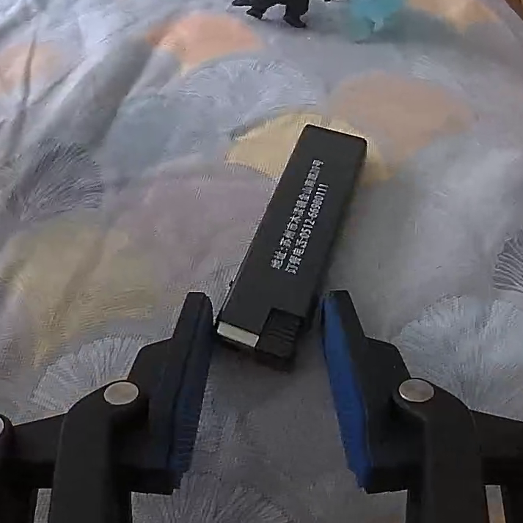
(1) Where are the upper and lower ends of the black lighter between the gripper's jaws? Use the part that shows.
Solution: (x=335, y=127) and (x=252, y=358)
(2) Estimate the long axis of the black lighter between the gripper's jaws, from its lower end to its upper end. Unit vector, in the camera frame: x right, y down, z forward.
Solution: (0.34, -0.85, 0.40)
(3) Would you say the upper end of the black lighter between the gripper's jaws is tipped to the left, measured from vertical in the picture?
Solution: nope
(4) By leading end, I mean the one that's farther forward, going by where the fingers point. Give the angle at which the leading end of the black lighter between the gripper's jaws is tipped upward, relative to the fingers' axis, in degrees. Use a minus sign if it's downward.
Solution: 41
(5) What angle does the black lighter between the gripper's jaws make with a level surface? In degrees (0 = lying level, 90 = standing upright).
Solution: 2°
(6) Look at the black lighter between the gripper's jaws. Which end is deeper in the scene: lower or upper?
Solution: upper
